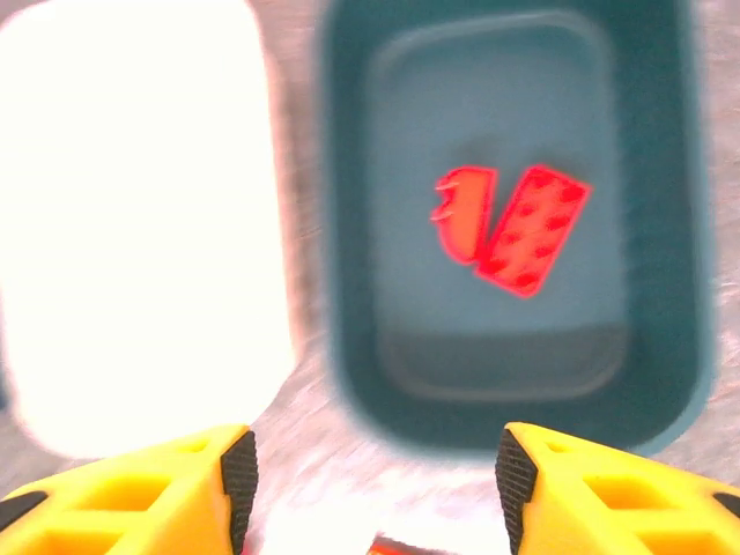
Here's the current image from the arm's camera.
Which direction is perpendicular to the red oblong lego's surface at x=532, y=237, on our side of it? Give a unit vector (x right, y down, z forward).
(-0.18, 0.01, -0.98)

